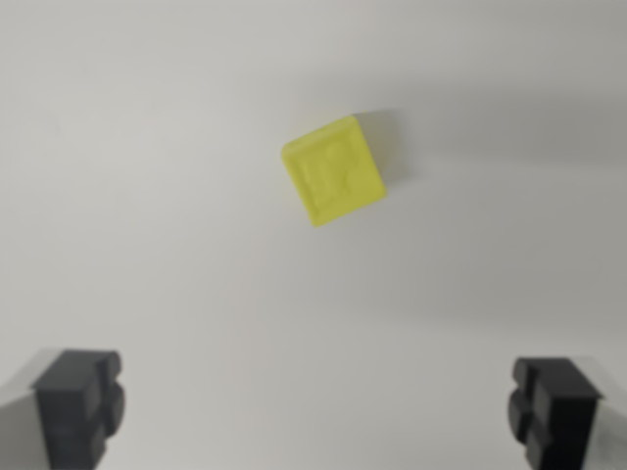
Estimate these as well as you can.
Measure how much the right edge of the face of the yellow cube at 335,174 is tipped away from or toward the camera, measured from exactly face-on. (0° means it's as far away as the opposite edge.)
toward the camera by 3°
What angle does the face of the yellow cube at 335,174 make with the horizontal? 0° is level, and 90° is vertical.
4°
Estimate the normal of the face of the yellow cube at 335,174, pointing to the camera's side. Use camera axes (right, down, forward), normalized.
[-0.09, 0.23, -0.97]
